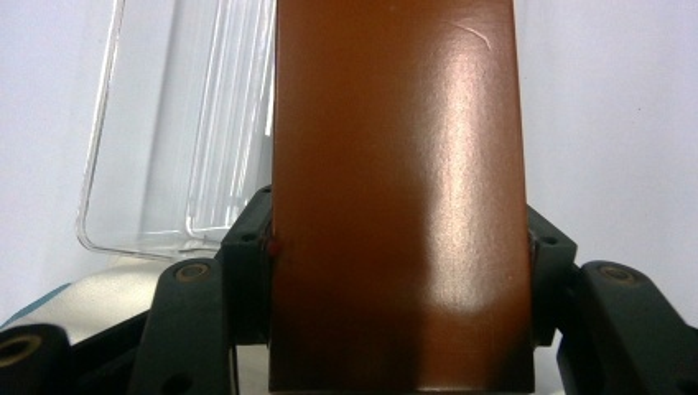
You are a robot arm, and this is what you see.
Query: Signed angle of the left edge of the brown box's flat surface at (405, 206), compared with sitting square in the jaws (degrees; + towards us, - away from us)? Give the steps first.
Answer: Normal (right, down, forward): x=-0.05, y=-0.08, z=-1.00
Line between the fingertips: x=1.00, y=0.00, z=0.00
Result: -3
